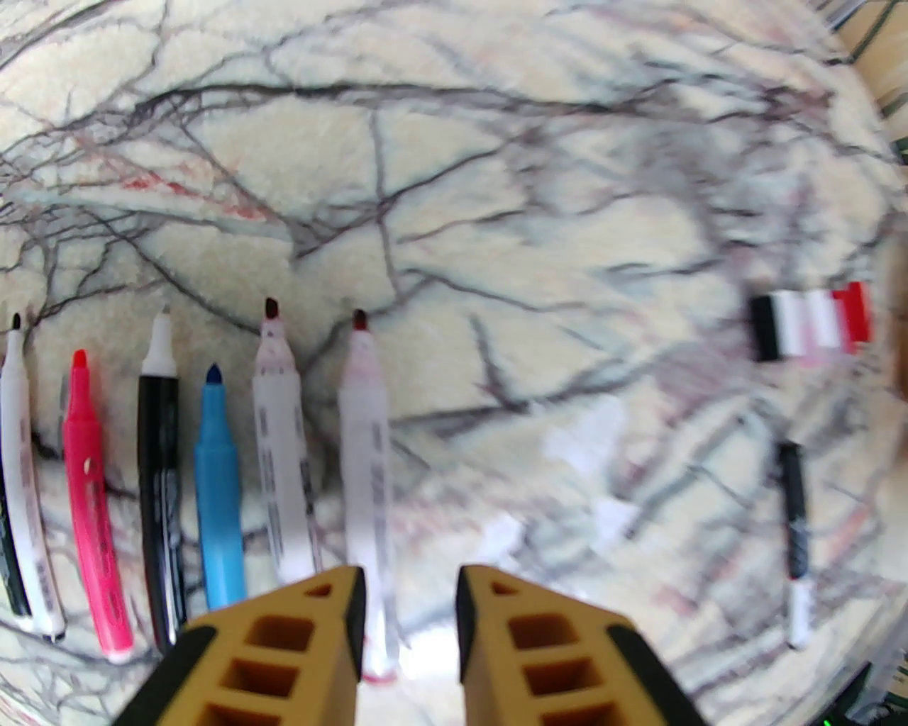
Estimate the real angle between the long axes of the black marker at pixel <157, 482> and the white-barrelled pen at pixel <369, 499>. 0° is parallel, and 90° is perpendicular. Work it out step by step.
Ends: lower <176, 652>; upper <164, 307>
Axis, upper to lower (right, down, forward): [-0.01, 0.99, -0.11]
Other ends: upper <358, 310>; lower <387, 680>
Other axis, lower to upper: [-0.08, -0.99, 0.12]
Result: 5°

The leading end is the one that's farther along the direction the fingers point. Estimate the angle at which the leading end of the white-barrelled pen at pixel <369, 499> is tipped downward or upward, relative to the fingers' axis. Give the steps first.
Ends: upper <358, 310>; lower <387, 680>
Axis, lower to upper (right, down, forward): [-0.08, -0.99, 0.12]
Fingers: [-0.12, -0.48, 0.87]
Result: 54° upward

